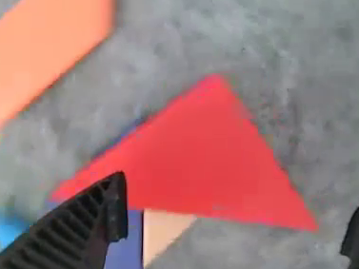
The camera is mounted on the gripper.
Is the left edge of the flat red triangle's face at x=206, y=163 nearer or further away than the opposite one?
nearer
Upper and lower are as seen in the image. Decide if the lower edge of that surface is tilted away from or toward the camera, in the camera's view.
away
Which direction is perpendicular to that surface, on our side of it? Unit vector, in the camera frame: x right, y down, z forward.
(0.17, 0.14, -0.97)
